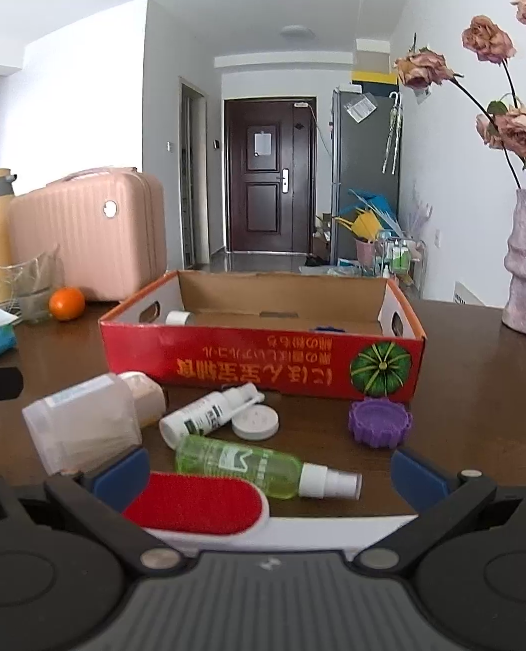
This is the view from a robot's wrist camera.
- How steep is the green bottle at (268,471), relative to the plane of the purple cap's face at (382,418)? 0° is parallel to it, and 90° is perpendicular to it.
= 8°
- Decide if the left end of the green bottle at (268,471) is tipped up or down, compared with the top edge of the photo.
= up
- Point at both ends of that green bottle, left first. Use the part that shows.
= (176,447) and (360,490)
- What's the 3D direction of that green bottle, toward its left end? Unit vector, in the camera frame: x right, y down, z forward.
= [-0.97, -0.19, 0.18]
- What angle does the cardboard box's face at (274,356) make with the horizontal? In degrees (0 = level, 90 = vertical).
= 89°
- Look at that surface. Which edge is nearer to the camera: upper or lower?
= upper
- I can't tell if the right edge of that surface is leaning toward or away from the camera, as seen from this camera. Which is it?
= toward
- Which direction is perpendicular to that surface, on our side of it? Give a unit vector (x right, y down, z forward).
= [-0.16, 0.40, -0.90]
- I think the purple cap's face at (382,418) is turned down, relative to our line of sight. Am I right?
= no
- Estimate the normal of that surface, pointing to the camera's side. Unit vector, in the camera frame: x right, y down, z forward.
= [-0.03, -0.93, -0.37]
